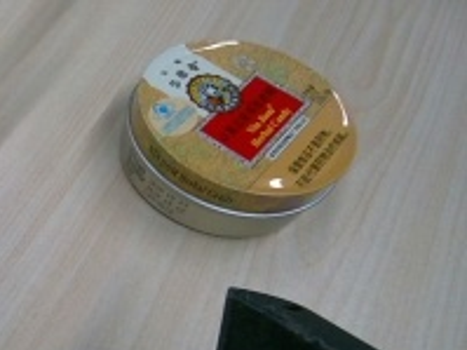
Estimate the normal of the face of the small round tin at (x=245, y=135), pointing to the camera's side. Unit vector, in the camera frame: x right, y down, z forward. x=0.40, y=-0.62, z=-0.68
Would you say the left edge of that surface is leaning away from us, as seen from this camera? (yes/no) No.
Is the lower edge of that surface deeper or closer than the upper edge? Closer.
